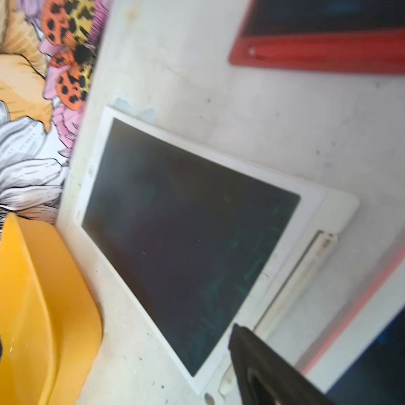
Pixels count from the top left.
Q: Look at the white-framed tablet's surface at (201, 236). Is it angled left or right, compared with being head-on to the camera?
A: left
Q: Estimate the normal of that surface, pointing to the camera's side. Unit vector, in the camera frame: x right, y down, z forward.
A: x=-0.53, y=-0.07, z=-0.85
